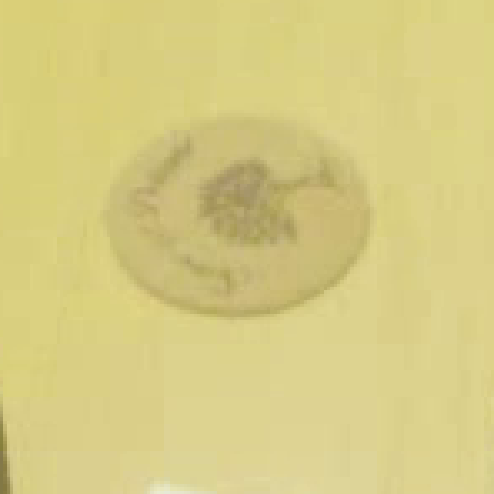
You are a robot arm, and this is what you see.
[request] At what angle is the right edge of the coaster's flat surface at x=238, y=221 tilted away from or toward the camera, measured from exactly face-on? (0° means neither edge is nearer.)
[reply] Toward by 2°.
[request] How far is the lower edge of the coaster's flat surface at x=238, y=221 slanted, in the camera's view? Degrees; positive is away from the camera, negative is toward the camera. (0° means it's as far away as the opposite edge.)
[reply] -32
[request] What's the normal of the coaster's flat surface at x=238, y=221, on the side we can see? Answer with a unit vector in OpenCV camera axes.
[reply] x=-0.02, y=-0.51, z=-0.86
